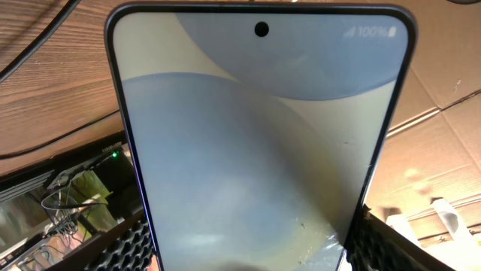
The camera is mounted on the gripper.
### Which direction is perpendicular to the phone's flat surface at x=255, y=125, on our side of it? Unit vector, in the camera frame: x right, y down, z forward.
x=-0.01, y=0.46, z=-0.89

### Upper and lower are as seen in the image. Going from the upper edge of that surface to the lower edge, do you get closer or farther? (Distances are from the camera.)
Farther.

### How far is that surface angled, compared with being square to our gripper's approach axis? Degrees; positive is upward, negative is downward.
-1

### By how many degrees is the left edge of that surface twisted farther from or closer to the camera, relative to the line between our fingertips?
0 deg.

